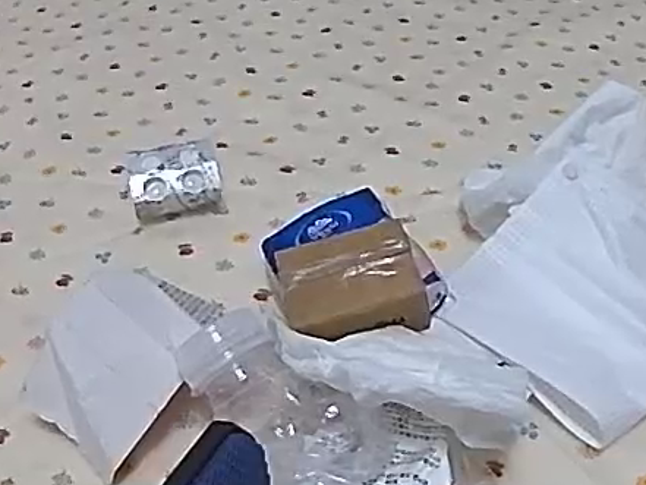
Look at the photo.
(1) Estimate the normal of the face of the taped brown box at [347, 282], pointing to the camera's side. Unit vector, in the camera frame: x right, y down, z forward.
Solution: (-0.12, -0.51, -0.85)
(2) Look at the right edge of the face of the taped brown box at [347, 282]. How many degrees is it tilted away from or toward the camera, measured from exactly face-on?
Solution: toward the camera by 7 deg
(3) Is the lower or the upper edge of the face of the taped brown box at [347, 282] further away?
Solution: the upper edge
